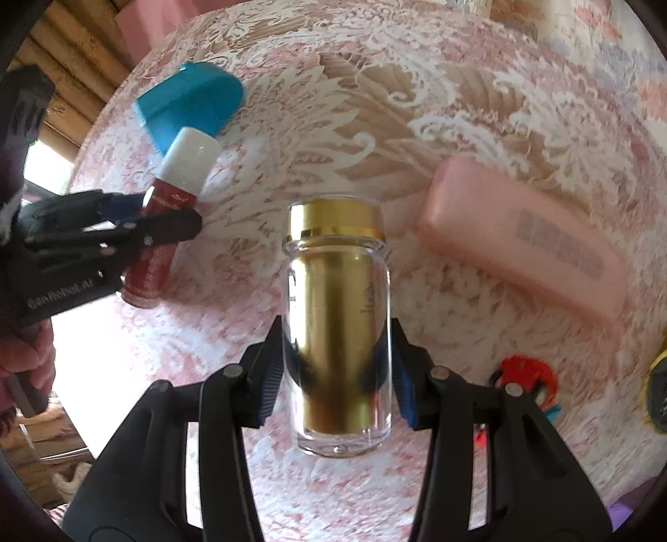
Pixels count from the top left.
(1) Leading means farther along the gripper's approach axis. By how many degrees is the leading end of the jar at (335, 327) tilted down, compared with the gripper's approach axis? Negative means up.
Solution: -68
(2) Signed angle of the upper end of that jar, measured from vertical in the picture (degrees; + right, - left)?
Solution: -3
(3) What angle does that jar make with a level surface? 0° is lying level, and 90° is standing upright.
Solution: 3 degrees
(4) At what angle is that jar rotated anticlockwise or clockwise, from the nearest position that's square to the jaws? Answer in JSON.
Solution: {"direction": "anticlockwise", "degrees": 3}
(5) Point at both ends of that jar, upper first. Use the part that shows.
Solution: (329, 194) and (341, 458)
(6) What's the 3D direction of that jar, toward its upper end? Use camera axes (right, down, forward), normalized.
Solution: (-0.04, -0.99, 0.10)
